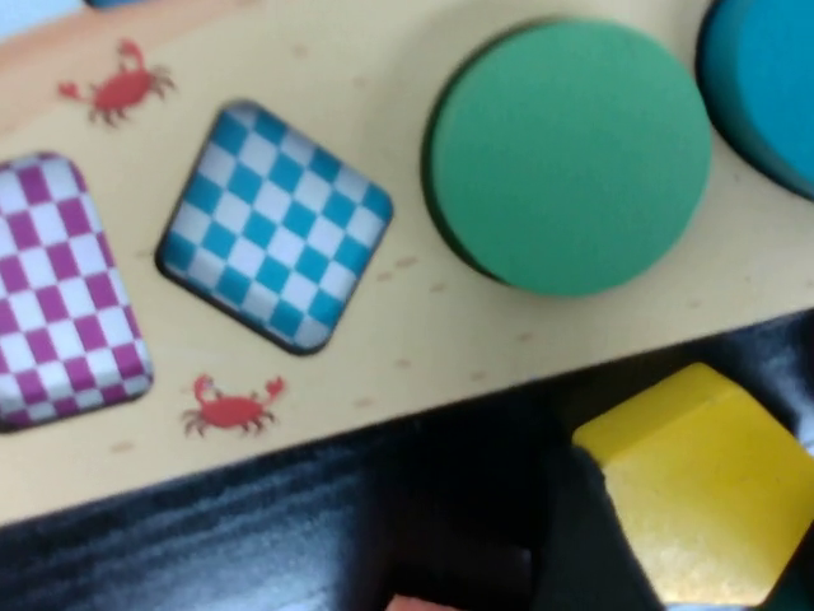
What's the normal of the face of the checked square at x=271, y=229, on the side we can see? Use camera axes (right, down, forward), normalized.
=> [0.09, 0.22, -0.97]
